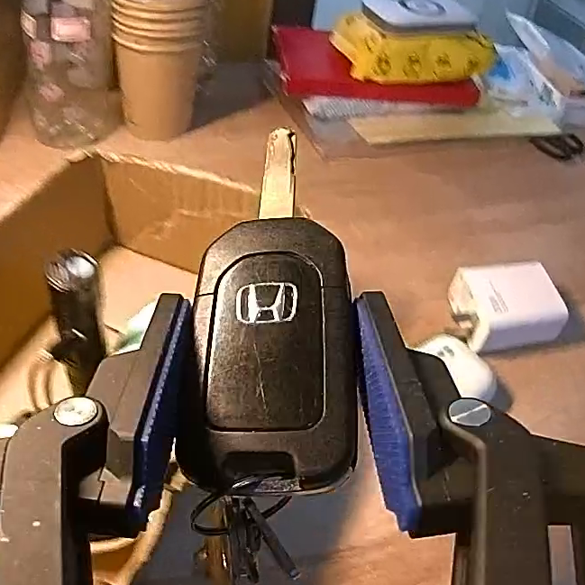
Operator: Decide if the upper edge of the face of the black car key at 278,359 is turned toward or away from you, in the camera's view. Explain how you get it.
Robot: Normal (right, down, forward): [-0.02, -0.47, -0.88]
Result: away from me
